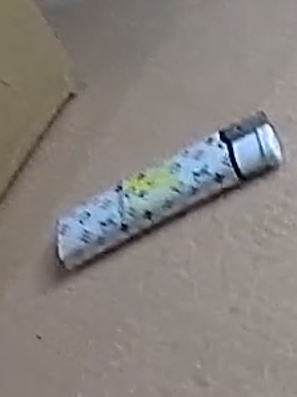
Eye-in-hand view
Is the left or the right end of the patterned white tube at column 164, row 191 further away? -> The left end.
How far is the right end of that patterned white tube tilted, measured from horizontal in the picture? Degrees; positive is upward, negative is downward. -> 27
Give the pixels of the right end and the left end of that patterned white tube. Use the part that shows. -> column 277, row 136 and column 53, row 251
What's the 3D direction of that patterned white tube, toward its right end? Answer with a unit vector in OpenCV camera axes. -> (0.87, -0.41, -0.27)
